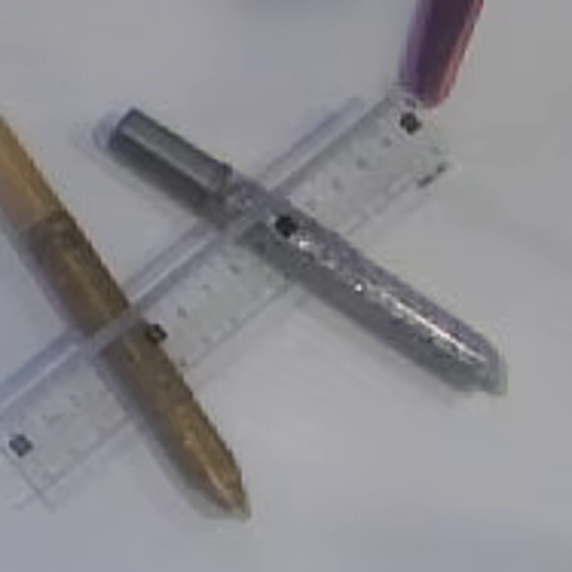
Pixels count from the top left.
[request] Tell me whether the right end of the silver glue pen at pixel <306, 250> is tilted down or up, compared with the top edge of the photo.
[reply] Down.
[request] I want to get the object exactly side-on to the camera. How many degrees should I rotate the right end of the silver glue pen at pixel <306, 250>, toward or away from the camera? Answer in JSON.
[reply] {"turn": "toward", "degrees": 12}
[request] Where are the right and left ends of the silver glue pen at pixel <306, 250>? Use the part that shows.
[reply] <506, 385> and <117, 124>
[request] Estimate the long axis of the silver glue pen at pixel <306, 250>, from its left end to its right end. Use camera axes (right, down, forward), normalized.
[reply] (0.79, 0.58, 0.21)
